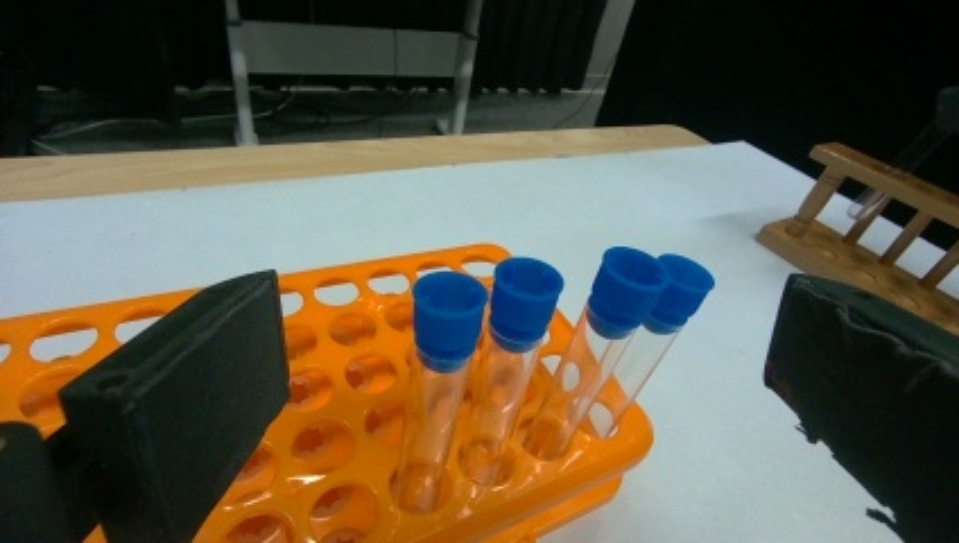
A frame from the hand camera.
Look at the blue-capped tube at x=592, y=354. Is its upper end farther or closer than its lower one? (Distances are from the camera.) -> Closer
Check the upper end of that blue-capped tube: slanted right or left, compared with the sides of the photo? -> Right
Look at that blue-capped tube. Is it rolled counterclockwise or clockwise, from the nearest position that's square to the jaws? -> Clockwise
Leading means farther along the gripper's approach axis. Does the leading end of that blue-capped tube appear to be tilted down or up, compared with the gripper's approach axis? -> Down
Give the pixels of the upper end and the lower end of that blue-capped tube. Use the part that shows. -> x=644, y=253 and x=539, y=458
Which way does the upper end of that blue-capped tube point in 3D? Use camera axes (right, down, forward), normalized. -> [0.16, -0.73, -0.67]
